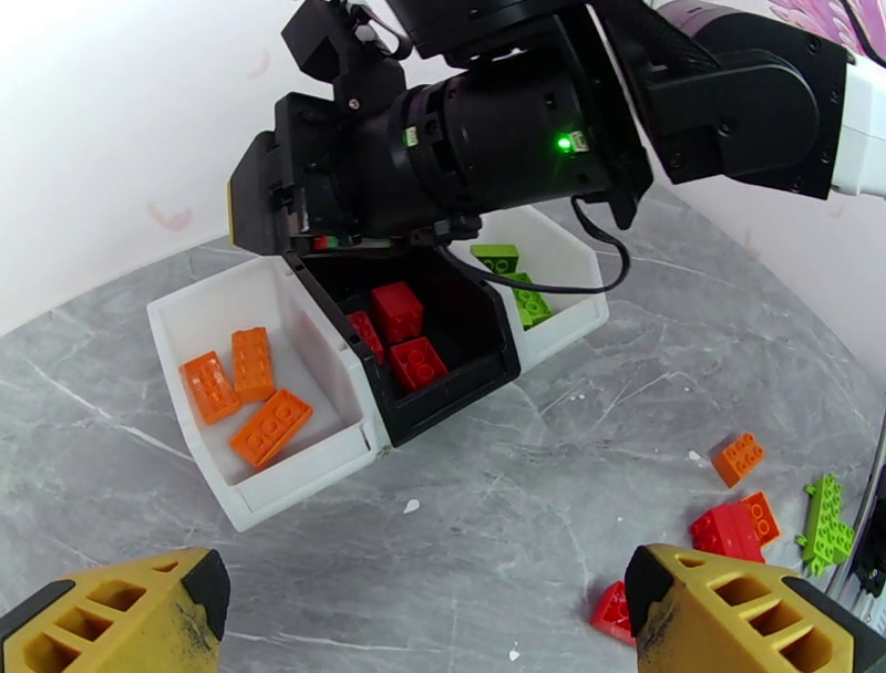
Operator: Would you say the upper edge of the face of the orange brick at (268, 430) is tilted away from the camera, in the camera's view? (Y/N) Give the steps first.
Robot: Normal (right, down, forward): [0.11, -0.63, -0.77]
Result: Y
